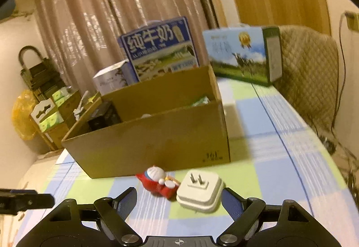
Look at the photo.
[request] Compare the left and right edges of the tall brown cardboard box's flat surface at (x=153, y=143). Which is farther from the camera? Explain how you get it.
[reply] Normal (right, down, forward): [-0.08, 0.57, -0.82]
Result: left
